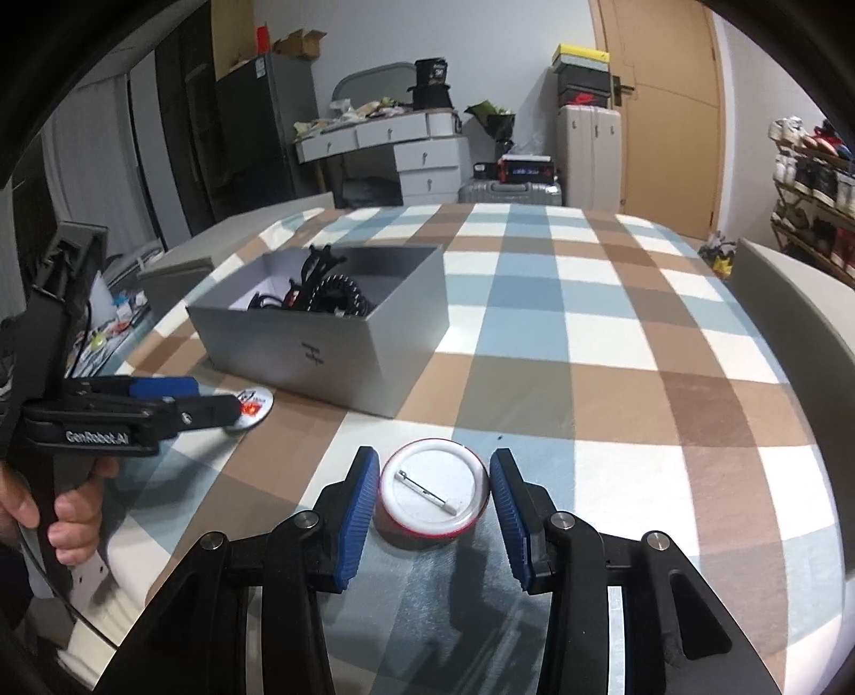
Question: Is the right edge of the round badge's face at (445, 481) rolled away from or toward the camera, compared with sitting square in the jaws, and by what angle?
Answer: toward by 2°

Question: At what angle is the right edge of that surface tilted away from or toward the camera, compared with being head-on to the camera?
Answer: toward by 1°

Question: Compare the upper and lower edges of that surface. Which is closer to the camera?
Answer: lower

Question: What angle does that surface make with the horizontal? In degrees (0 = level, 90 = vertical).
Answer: 10°

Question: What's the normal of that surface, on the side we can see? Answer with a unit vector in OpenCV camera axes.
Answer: [-0.06, -0.70, -0.71]

